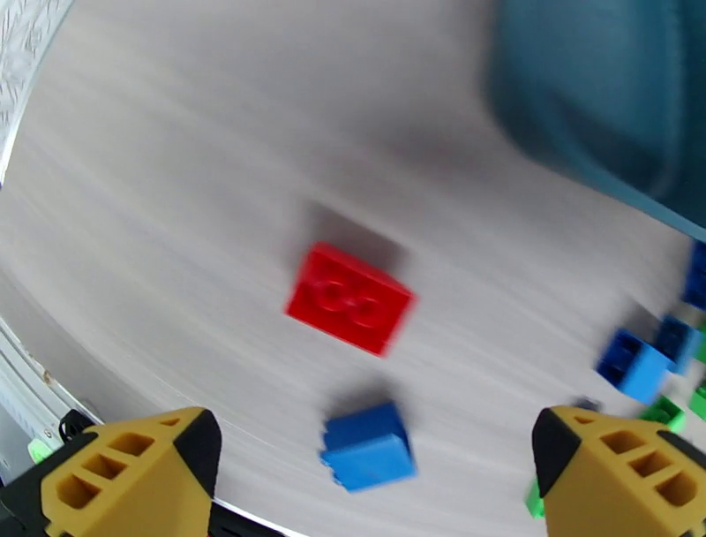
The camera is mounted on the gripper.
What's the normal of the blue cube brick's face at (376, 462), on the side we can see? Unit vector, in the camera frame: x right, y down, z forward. x=-0.02, y=0.18, z=-0.98
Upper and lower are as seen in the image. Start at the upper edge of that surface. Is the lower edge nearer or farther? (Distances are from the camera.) Farther.
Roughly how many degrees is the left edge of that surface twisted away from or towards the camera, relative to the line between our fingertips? 0°.
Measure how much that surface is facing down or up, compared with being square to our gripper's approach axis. 18° up.
